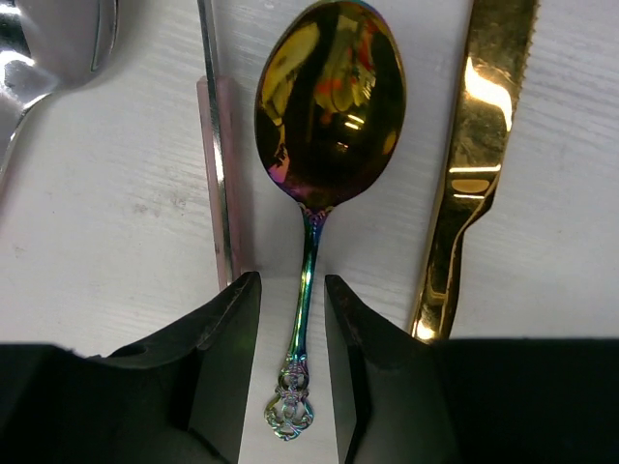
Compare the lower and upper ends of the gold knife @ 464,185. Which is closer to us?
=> Upper
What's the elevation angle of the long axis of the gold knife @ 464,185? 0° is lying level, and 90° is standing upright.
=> 1°
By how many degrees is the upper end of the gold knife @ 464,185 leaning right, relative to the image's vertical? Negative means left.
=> 14
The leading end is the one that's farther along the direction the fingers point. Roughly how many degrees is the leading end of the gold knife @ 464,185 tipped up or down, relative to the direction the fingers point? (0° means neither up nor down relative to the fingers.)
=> Up by 69°
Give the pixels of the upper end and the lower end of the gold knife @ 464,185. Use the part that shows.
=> 511,0 and 424,341
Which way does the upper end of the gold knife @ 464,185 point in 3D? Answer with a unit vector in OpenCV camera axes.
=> (0.04, -0.87, -0.49)
